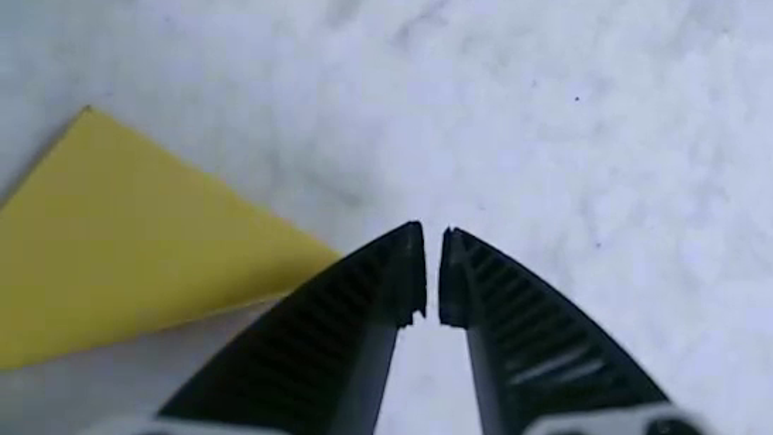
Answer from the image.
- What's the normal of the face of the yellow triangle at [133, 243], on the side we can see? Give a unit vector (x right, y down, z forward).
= x=0.19, y=-0.10, z=-0.98
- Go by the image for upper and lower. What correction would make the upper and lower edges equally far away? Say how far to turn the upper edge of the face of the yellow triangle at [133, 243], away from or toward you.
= turn it toward me by 4°
